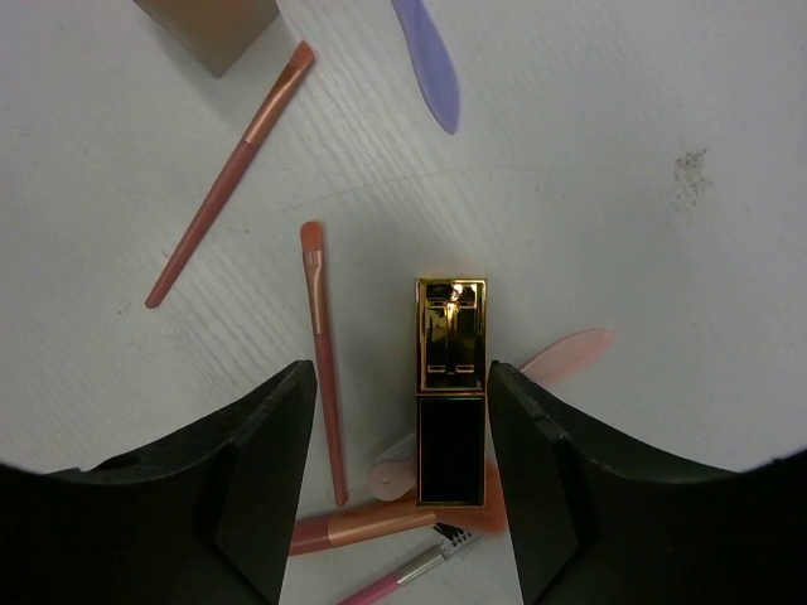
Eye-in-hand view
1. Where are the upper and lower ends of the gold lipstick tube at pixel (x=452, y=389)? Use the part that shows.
(x=456, y=278) and (x=447, y=507)
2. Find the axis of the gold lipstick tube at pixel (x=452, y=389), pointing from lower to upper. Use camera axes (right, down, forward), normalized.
[0.03, -1.00, -0.04]
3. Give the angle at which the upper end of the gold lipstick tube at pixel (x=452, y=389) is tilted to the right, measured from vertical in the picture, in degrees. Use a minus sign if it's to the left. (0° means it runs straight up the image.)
2
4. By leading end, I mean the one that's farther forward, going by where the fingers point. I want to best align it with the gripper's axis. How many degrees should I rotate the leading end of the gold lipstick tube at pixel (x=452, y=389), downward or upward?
turn it 43 degrees downward
